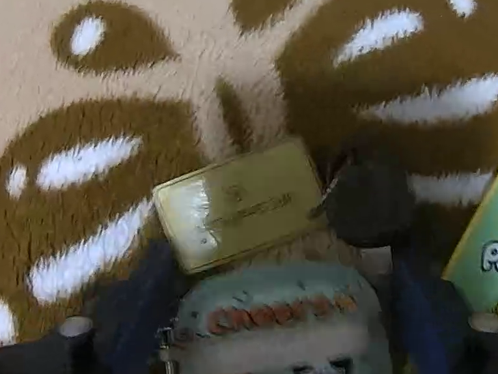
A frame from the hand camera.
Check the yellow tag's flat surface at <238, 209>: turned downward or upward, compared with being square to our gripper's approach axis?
up

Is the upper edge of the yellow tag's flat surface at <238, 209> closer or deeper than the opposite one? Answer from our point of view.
deeper

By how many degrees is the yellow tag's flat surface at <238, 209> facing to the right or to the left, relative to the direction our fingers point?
left by 6°

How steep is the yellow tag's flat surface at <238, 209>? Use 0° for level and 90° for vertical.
4°

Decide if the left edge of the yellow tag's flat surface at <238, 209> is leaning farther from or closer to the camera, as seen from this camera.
farther

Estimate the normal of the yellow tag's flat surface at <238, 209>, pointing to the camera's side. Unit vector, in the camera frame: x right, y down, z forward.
(-0.14, -0.25, -0.96)

